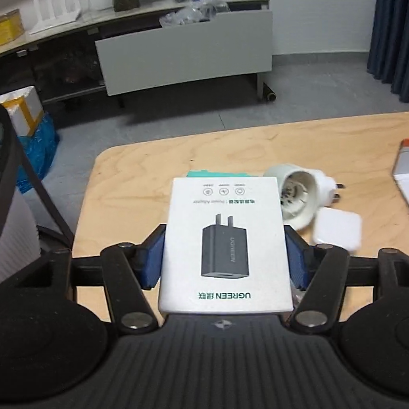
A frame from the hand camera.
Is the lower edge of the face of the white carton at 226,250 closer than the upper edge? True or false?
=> true
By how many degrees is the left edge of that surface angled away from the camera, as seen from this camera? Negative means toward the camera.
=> 1
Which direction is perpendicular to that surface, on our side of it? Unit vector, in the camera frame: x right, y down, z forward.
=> (-0.07, -0.60, -0.79)
